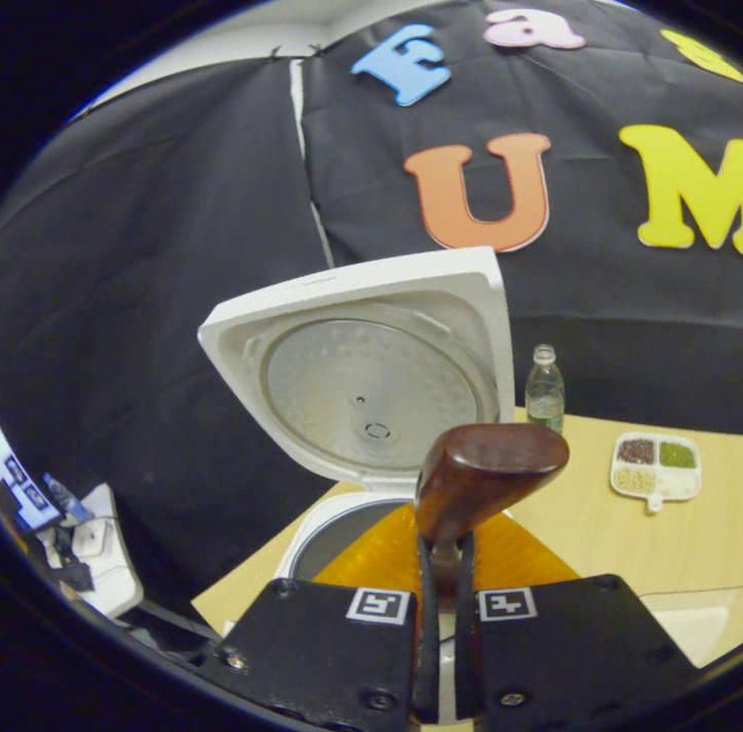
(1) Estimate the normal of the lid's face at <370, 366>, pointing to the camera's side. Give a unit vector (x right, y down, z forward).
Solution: x=-0.21, y=0.62, z=-0.75
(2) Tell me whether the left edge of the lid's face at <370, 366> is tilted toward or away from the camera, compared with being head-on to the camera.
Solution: away
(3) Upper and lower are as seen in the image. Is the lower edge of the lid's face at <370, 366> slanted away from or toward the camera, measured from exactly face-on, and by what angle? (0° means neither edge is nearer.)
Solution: 40° away
